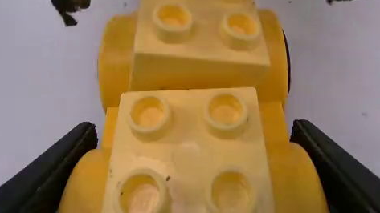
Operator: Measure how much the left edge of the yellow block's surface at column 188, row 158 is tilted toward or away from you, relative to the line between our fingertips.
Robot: Away by 3 degrees
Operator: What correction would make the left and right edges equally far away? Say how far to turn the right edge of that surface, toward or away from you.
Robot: Turn it away from me by 5 degrees
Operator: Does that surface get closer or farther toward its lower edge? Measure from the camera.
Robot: Closer
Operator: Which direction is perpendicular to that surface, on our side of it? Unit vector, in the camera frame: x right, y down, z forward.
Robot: (-0.08, -0.44, -0.89)
